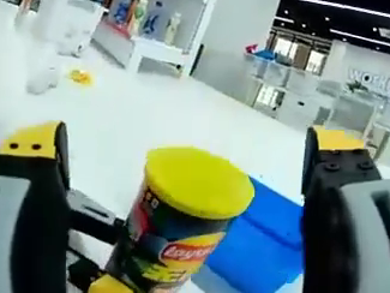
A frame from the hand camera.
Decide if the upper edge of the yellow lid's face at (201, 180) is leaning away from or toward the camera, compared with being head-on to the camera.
Away from the camera
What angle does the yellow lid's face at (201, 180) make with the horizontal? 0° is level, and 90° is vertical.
3 degrees
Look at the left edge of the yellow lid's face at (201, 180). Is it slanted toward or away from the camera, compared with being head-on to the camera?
Toward the camera
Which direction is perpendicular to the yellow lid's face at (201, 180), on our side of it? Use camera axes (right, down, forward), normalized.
x=0.35, y=-0.81, z=-0.47
